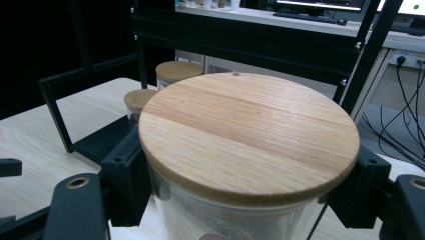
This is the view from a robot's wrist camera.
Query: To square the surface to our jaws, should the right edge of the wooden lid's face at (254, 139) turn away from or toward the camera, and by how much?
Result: turn it toward the camera by 1 degree
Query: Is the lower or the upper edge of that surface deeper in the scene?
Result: upper
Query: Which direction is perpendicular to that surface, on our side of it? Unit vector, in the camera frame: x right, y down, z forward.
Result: [0.02, -0.80, -0.60]
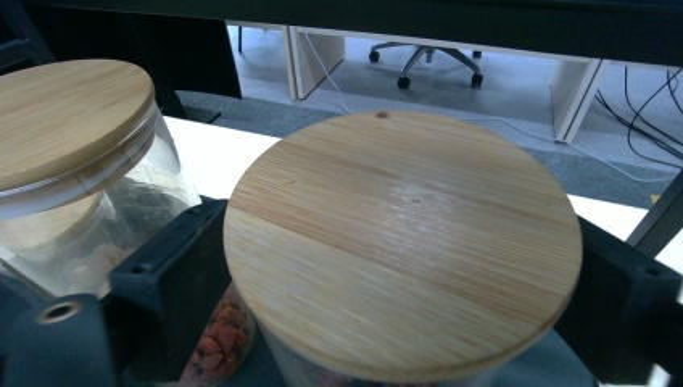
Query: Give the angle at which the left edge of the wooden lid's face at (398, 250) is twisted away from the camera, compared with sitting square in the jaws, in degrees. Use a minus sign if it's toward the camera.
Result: 3
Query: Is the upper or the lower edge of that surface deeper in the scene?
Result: upper
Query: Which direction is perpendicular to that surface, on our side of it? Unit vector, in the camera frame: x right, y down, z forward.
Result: [-0.04, -0.71, -0.70]
